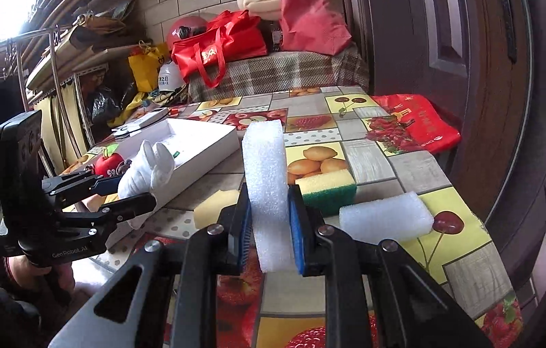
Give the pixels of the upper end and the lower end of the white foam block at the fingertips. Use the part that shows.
[260, 121] and [278, 273]
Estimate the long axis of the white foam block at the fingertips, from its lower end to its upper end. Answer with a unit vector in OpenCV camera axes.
[-0.10, -0.94, -0.34]
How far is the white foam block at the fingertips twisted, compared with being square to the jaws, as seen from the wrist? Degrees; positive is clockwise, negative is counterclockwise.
-6
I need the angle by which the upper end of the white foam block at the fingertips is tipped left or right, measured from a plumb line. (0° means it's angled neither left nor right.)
6° right.
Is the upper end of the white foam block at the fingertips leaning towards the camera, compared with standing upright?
Nope.
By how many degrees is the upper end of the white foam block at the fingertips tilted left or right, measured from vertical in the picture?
7° left.
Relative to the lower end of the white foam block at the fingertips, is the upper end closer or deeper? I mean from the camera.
Closer.
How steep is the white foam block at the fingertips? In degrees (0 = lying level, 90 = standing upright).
74°.
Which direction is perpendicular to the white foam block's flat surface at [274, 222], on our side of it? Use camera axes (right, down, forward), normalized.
[0.00, 0.37, -0.93]
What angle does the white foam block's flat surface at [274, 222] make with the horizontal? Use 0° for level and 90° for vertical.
76°.
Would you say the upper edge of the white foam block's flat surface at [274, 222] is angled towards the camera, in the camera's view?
Yep.
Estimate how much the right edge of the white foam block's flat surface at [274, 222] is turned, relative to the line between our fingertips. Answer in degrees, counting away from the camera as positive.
-1
